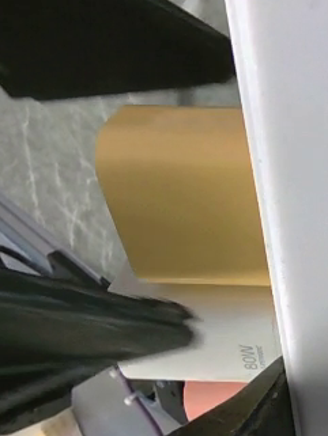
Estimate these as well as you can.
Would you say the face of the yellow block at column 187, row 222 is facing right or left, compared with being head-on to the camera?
Left.
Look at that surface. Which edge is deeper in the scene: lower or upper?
Lower.
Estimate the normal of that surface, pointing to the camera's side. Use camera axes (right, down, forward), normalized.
x=-0.35, y=0.56, z=-0.75
